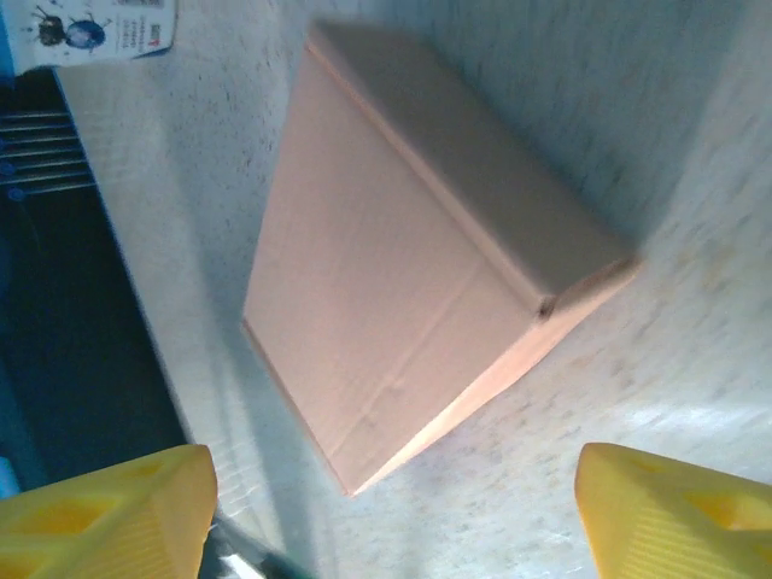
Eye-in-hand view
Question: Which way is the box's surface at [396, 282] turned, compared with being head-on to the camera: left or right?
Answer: left

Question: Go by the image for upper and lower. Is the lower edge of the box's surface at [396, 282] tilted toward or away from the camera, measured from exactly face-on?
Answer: away

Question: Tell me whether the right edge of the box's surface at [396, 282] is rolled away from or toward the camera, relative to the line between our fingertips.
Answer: toward

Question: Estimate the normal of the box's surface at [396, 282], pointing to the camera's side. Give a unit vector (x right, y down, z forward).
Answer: [-0.75, 0.28, -0.60]

